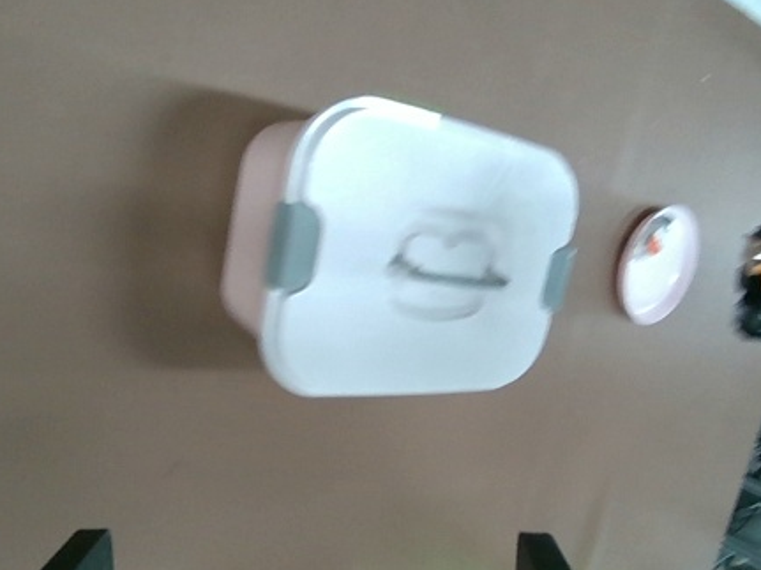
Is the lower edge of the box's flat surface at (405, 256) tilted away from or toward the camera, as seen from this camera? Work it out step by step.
Normal (right, down, forward): [0.60, 0.24, -0.76]
Result: Away
